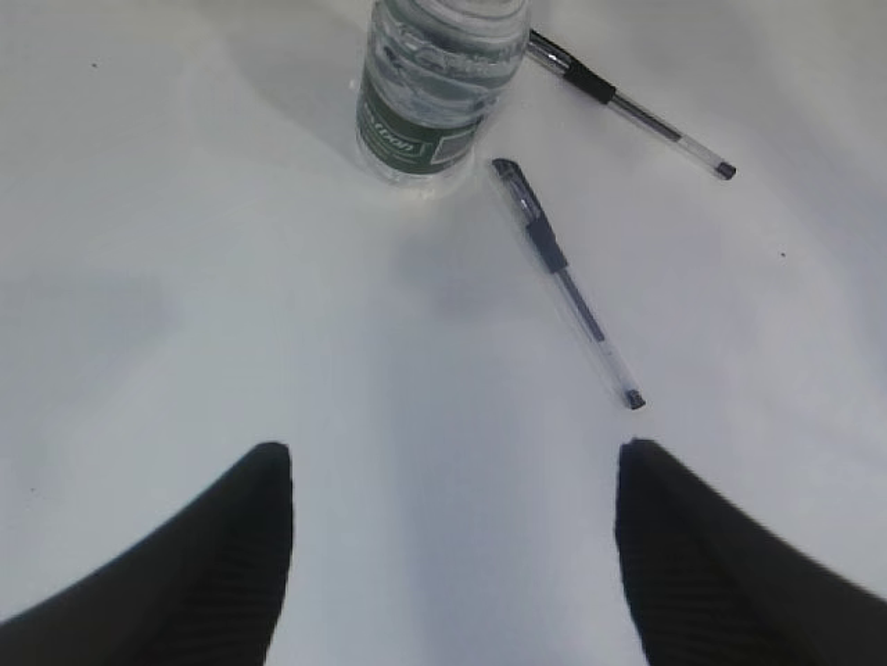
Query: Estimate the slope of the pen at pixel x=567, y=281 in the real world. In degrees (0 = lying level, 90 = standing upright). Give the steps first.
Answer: Ends: upper x=500, y=156; lower x=636, y=409
Axis, lower to upper (right, down, forward): x=-0.47, y=-0.88, z=-0.01
Up: x=0.19, y=-0.14, z=-0.97
Result: 3°
